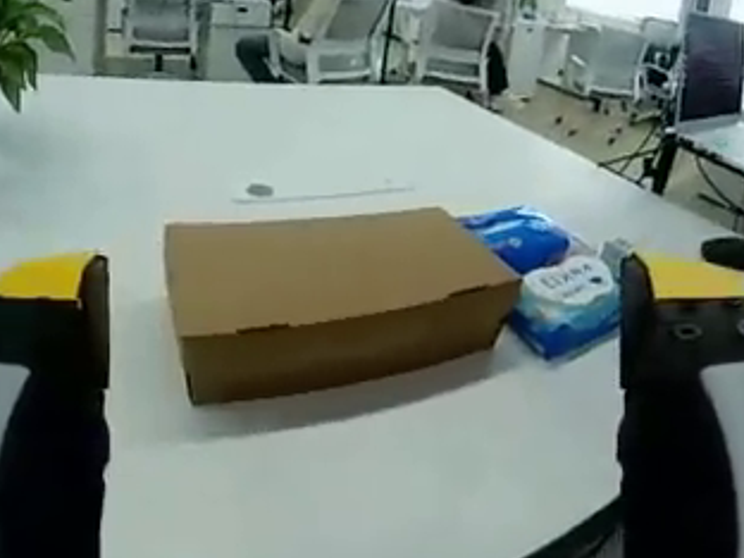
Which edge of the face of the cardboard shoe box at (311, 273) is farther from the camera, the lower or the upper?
The upper edge.

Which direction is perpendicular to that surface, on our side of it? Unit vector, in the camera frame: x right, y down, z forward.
[0.13, -0.80, -0.59]

